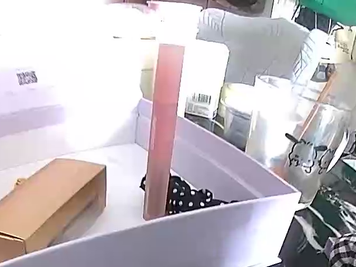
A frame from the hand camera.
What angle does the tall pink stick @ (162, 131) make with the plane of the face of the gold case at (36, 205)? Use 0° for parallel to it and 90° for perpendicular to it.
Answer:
88°
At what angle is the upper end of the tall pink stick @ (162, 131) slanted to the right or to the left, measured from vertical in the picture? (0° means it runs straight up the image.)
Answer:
6° right
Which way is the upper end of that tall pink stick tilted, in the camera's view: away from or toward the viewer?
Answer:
toward
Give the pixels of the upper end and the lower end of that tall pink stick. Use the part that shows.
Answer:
(171, 44) and (153, 221)
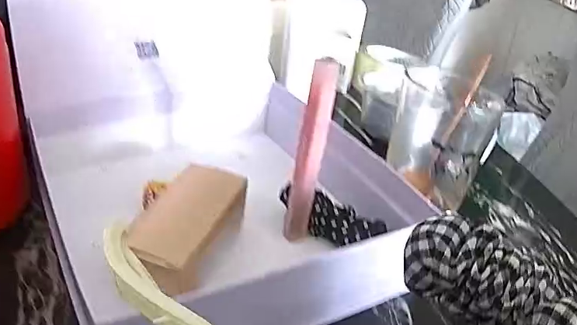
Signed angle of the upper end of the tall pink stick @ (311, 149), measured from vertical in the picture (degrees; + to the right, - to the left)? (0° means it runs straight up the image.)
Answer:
11
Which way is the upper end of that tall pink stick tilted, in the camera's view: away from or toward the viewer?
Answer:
toward
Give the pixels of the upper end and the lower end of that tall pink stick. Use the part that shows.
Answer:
(329, 58) and (291, 241)
